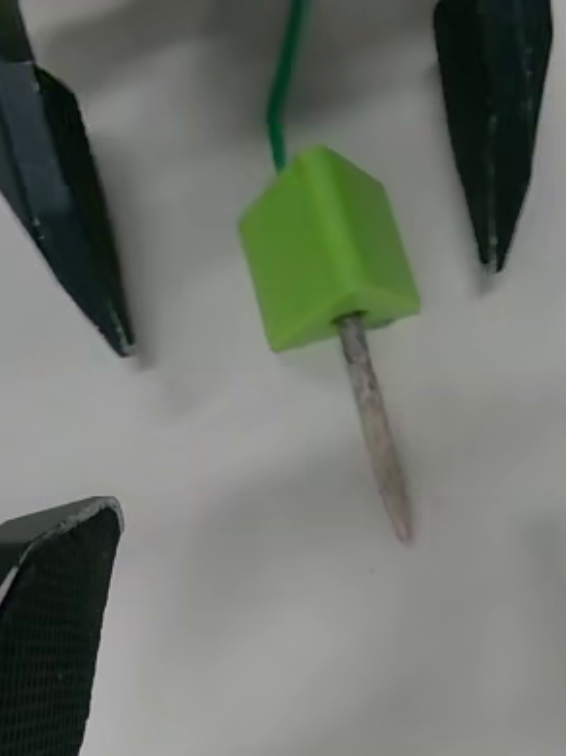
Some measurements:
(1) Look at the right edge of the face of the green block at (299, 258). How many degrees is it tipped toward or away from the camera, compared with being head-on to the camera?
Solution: 48 degrees toward
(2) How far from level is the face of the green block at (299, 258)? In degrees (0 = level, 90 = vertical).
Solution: 47 degrees
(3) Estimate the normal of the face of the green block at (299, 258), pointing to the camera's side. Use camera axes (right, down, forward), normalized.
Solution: x=-0.75, y=-0.01, z=-0.66
